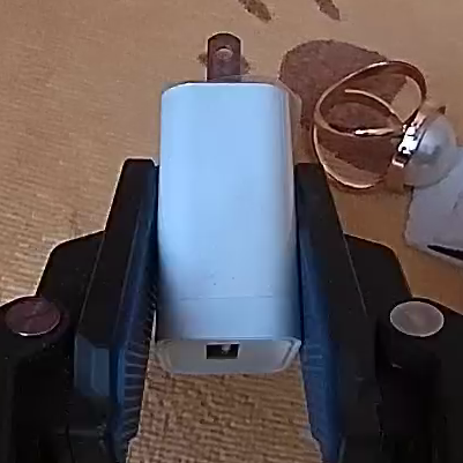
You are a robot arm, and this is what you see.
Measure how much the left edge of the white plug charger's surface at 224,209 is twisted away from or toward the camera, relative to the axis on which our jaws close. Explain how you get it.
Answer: Normal (right, down, forward): x=0.03, y=-0.29, z=-0.96
Line between the fingertips: x=1.00, y=0.00, z=0.03
Result: 0 degrees.
